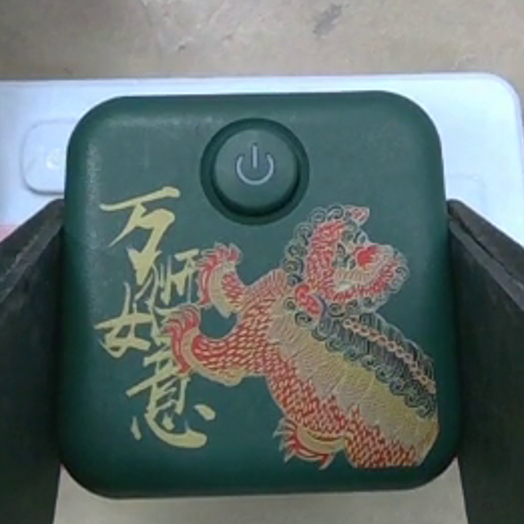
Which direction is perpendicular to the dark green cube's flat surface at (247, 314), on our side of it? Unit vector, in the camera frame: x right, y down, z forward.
x=0.01, y=-0.14, z=-0.99
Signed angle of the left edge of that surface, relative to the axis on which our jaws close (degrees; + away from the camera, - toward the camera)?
-1
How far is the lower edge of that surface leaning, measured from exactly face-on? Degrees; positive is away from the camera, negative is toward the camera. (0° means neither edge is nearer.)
-5
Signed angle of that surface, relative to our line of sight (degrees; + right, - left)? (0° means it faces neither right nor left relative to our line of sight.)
0
